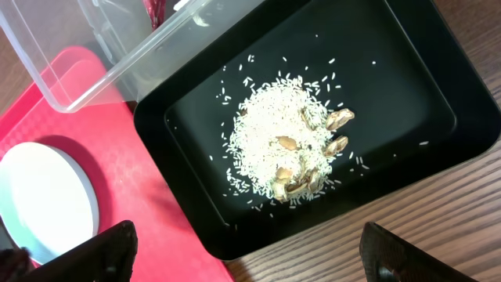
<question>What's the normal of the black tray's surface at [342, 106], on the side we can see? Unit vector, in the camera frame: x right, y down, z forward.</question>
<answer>(-0.27, 0.14, -0.95)</answer>
